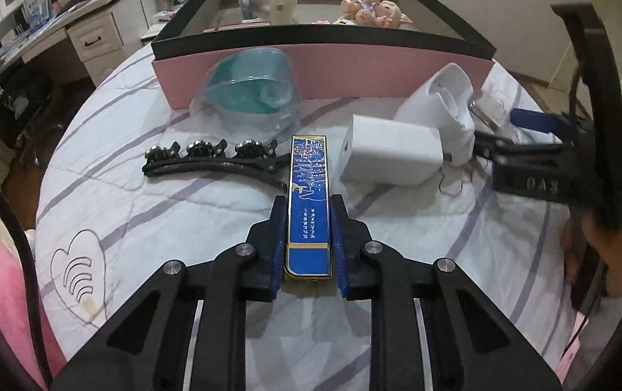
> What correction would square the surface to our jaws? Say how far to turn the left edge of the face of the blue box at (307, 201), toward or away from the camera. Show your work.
Normal (right, down, forward): (-0.01, -0.45, -0.89)
Line between the fingertips: (1.00, 0.00, 0.04)
Result: turn it 2° toward the camera
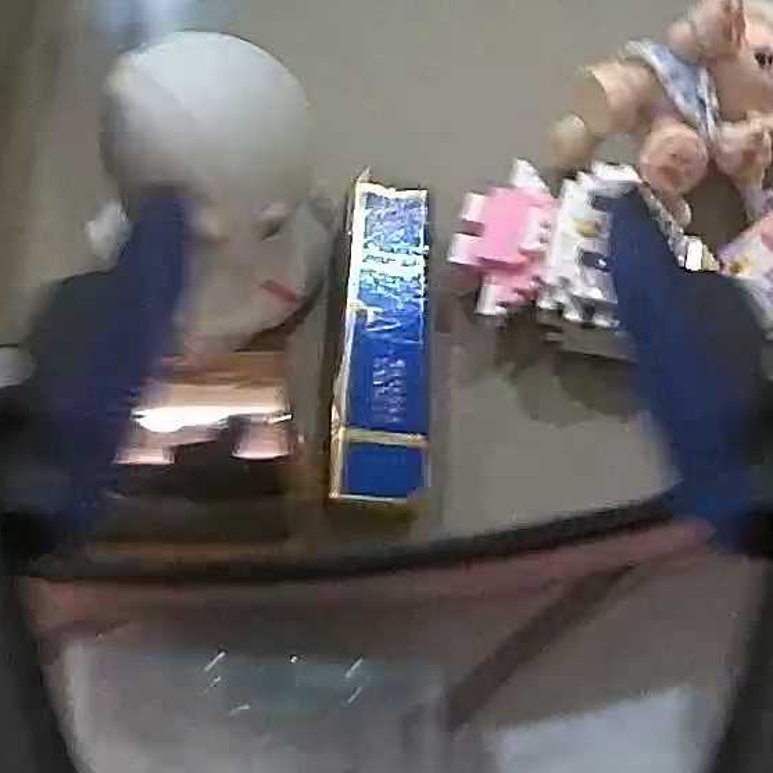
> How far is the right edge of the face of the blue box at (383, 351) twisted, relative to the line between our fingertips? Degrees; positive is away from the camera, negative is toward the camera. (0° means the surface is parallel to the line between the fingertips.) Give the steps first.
Normal (right, down, forward): (0.12, -0.34, -0.93)
Line between the fingertips: (1.00, 0.00, 0.01)
Result: 6
